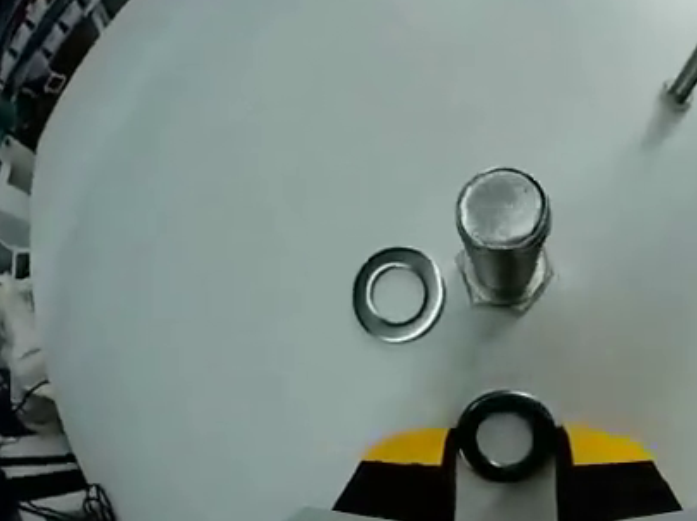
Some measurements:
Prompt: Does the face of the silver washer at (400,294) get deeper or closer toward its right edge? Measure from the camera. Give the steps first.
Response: Normal (right, down, forward): x=-0.41, y=-0.21, z=-0.89
Result: Closer.

